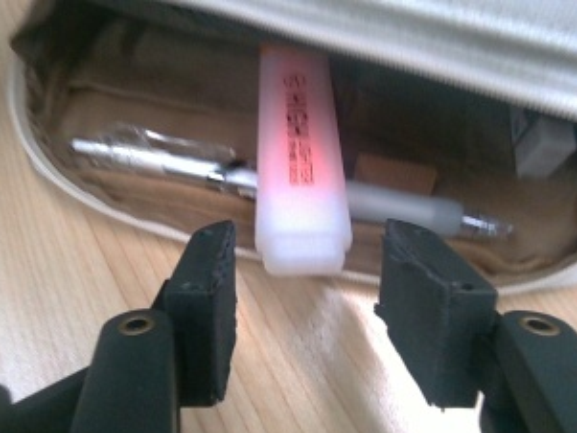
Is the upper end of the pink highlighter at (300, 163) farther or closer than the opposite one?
Farther
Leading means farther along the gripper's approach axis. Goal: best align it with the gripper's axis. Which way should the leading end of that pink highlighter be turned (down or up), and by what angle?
Turn it 44° down
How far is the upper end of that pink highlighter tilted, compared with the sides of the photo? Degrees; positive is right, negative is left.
-3
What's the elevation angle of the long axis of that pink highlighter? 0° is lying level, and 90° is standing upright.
2°
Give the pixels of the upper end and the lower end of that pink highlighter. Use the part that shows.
(293, 43) and (306, 274)
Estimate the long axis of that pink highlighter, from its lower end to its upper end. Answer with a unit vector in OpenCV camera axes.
(-0.03, -0.87, 0.50)
